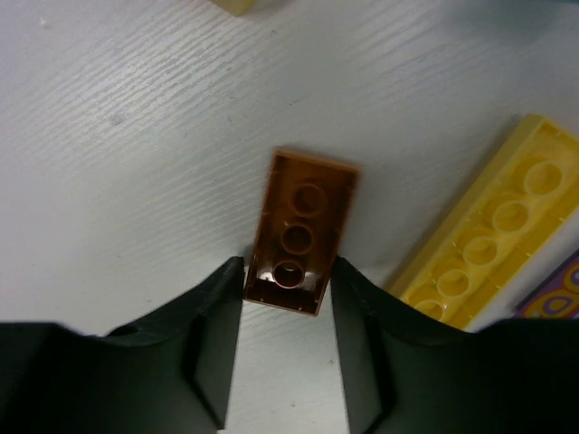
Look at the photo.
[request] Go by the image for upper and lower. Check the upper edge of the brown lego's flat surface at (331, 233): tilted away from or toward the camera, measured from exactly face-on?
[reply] Toward.
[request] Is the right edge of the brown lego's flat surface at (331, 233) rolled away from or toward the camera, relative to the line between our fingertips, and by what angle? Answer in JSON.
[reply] {"direction": "toward", "degrees": 4}
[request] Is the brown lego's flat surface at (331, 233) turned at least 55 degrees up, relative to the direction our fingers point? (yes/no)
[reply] No.
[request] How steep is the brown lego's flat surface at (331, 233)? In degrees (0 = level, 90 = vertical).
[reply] 4 degrees.
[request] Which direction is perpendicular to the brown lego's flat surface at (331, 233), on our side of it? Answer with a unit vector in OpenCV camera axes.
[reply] [-0.07, 0.31, -0.95]
